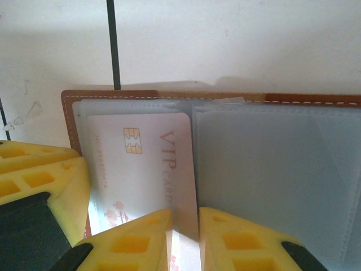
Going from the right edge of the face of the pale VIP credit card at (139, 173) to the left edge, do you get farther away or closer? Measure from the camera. Farther away.
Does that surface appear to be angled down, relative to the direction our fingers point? Nope.
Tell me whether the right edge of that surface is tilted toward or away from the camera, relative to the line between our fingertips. Toward.
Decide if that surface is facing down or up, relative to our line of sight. Down.
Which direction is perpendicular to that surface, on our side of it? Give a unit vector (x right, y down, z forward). [-0.42, 0.26, -0.87]
